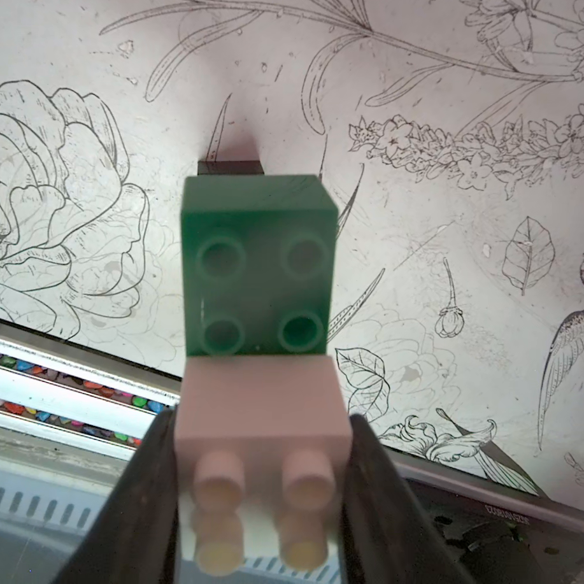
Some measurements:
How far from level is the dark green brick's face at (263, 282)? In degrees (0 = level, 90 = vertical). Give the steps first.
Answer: Normal (right, down, forward): x=0.15, y=0.50, z=-0.85
Up: x=0.17, y=0.53, z=-0.83
Result: 3 degrees
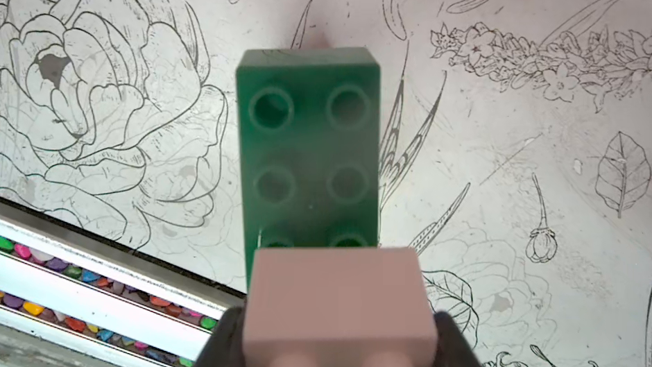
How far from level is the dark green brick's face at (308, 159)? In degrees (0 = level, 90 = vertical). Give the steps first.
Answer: Normal (right, down, forward): x=0.08, y=0.41, z=-0.91
Up: x=0.06, y=0.45, z=-0.89
Result: 3 degrees
